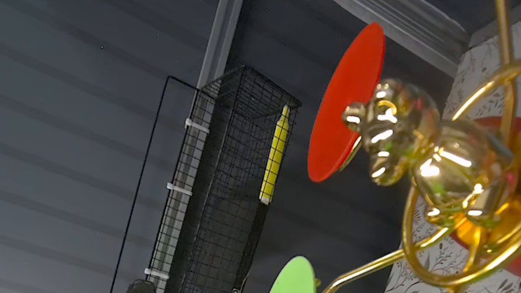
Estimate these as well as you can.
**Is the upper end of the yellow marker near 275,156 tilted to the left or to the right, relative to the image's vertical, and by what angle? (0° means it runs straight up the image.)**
To the right by 14 degrees.

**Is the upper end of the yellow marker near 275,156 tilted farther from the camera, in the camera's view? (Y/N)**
Y

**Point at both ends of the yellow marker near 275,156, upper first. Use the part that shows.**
288,106 and 263,203

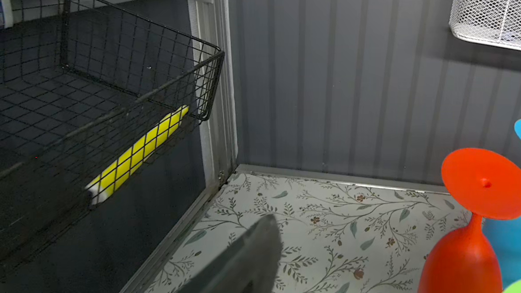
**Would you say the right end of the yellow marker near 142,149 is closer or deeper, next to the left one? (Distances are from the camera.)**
Deeper.

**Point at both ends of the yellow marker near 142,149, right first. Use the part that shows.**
188,107 and 86,201

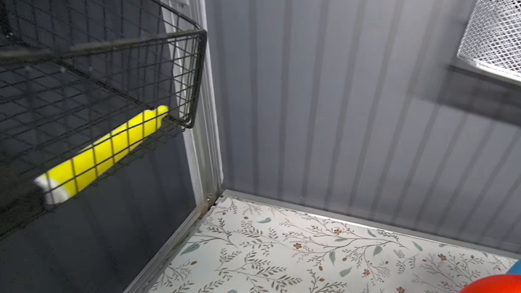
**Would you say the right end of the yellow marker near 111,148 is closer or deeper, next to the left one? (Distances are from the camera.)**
Deeper.

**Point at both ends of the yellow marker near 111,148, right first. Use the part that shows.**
166,106 and 42,200

